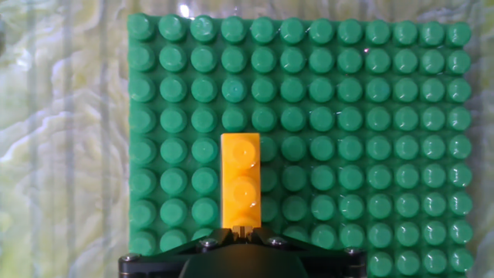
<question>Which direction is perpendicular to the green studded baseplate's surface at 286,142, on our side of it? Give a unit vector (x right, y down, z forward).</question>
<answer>x=0.08, y=-0.01, z=-1.00</answer>
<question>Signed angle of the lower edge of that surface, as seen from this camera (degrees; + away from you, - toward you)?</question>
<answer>0</answer>
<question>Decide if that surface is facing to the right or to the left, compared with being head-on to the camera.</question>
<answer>right</answer>
